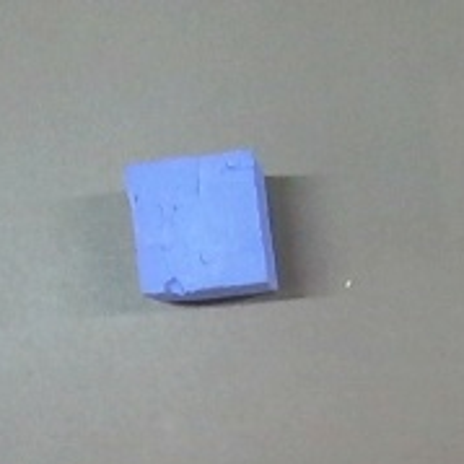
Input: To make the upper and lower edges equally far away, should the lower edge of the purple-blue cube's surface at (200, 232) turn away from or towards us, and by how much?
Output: turn it 5° away from us
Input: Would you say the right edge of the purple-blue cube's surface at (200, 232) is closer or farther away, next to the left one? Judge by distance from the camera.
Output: closer
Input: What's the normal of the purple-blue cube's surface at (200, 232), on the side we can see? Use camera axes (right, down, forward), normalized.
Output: (-0.13, -0.08, -0.99)
